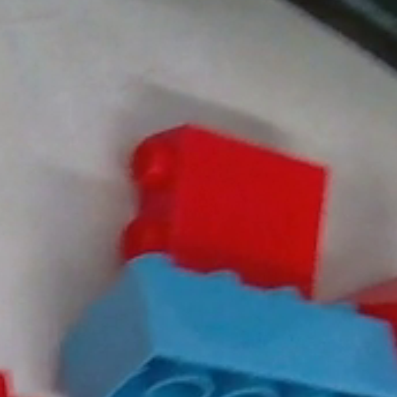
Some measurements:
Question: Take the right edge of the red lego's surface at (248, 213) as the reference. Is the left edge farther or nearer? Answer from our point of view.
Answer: Nearer.

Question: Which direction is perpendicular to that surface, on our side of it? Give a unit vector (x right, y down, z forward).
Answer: x=0.55, y=-0.12, z=-0.82

